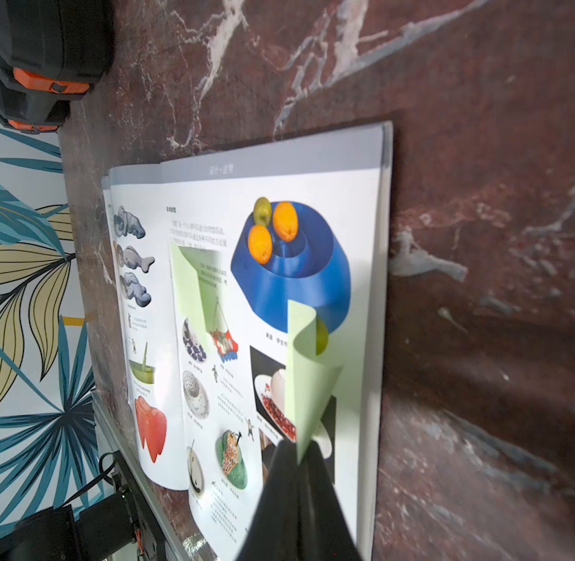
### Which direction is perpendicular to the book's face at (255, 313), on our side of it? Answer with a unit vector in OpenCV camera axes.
(-0.73, 0.16, -0.66)

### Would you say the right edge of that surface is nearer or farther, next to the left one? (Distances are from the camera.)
Nearer

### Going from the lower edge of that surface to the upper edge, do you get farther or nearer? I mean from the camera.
Nearer

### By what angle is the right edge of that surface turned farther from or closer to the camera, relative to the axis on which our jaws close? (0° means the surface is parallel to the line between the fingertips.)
Closer to the camera by 45°

